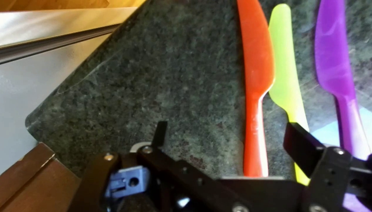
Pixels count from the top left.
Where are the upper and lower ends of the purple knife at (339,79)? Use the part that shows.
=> (321,0) and (358,159)
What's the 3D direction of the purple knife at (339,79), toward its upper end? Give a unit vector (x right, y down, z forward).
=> (-0.43, -0.85, -0.32)
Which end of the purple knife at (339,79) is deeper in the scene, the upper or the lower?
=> Lower
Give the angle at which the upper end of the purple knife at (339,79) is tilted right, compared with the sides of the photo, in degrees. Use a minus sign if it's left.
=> -13
